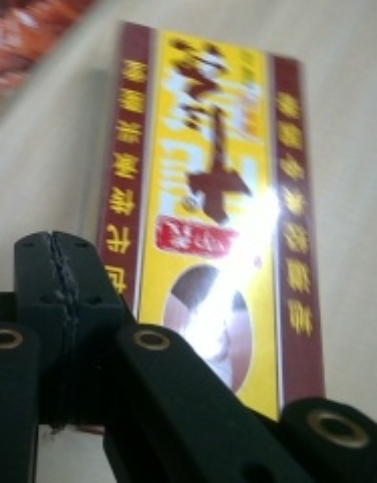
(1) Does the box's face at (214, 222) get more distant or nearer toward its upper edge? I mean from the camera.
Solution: more distant
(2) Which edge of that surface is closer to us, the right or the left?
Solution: left
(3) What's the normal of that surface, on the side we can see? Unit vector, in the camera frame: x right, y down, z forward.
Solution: (0.41, -0.30, -0.86)
